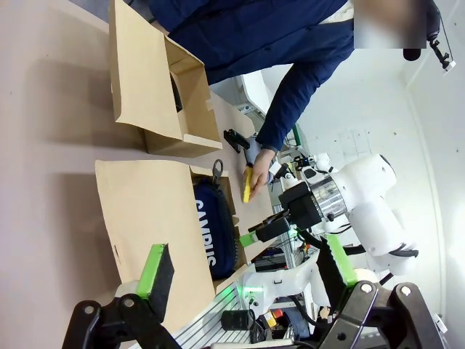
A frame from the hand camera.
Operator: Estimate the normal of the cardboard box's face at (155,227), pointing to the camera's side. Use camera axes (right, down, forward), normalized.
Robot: [0.88, -0.26, -0.39]
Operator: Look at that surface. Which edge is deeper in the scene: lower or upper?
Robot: The upper edge.
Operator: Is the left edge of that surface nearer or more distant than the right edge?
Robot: Nearer.
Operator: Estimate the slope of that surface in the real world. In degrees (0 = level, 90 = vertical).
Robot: 3°.
